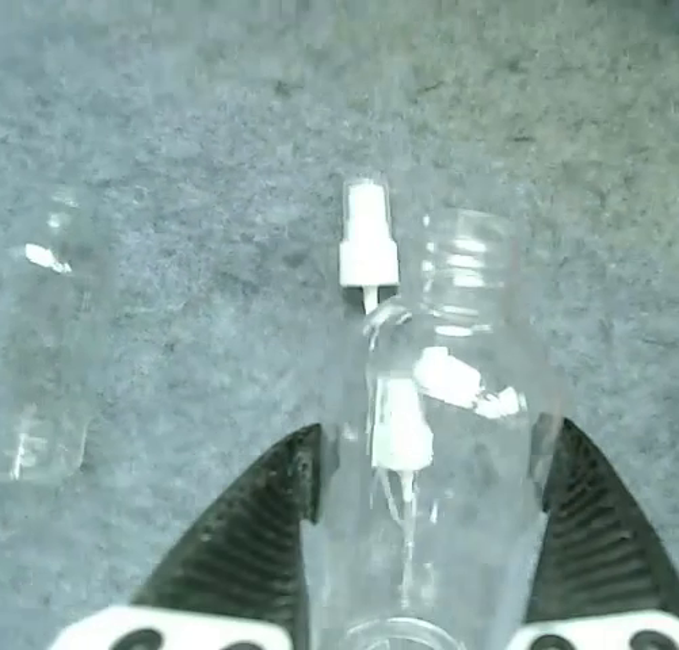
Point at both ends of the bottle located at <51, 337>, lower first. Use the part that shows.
<41, 492> and <63, 186>
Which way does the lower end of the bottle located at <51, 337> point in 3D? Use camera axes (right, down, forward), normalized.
(-0.12, 0.98, 0.13)
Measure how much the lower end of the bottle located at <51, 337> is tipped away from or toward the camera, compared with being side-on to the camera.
Away by 11 degrees.
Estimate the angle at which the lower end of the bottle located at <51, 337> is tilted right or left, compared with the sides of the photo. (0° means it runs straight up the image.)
Left by 4 degrees.
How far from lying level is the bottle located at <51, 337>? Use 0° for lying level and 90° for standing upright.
0 degrees.
